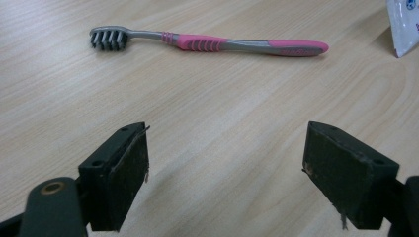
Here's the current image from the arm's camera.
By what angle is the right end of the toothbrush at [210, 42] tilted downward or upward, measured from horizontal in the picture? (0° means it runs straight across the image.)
downward by 5 degrees
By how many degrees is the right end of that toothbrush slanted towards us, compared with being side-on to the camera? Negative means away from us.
2
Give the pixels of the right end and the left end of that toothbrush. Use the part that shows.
[326, 53] and [90, 32]
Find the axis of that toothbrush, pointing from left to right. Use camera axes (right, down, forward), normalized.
x=1.00, y=0.09, z=0.00
